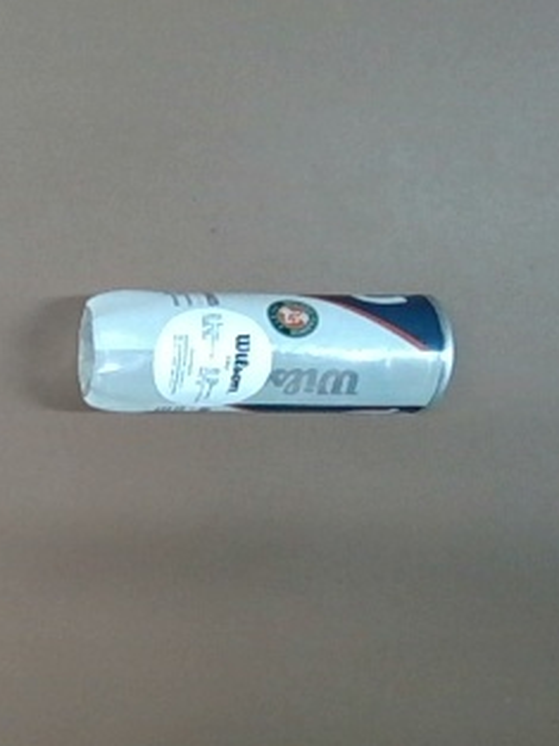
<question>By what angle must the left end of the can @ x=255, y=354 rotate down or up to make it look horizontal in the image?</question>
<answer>Turn it down by 1°</answer>
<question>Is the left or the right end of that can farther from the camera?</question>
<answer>The right end</answer>
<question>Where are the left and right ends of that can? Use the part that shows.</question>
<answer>x=79, y=350 and x=453, y=359</answer>
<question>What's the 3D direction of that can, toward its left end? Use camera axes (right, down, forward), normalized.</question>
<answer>(-0.93, -0.04, -0.36)</answer>
